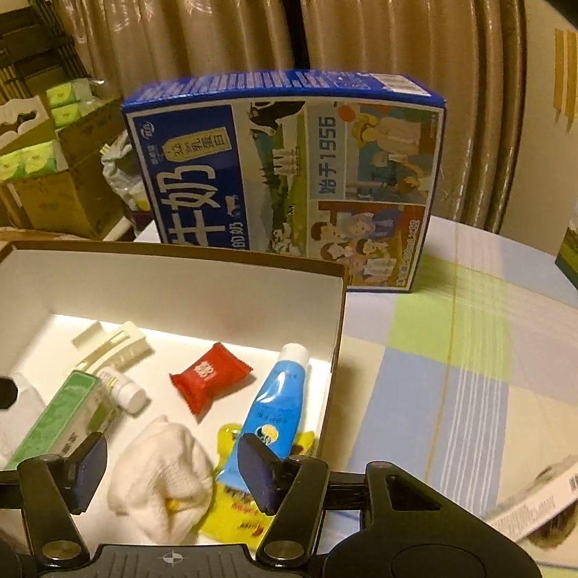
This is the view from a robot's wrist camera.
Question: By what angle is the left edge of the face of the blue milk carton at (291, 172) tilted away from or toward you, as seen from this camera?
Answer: 4 deg toward

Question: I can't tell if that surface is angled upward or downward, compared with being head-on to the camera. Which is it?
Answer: down

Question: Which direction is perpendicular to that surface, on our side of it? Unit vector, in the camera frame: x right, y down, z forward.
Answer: x=0.03, y=0.68, z=-0.73

